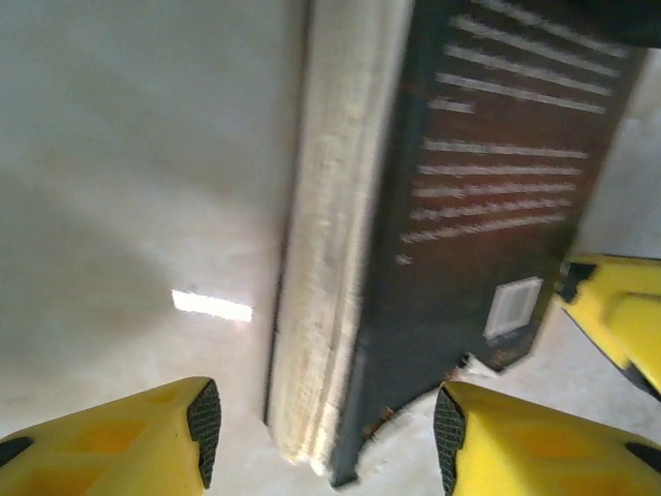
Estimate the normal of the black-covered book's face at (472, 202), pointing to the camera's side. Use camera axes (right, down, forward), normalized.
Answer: [0.58, 0.34, -0.74]
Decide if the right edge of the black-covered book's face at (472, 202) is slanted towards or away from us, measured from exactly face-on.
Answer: Away.
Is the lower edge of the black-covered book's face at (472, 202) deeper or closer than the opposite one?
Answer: Deeper.
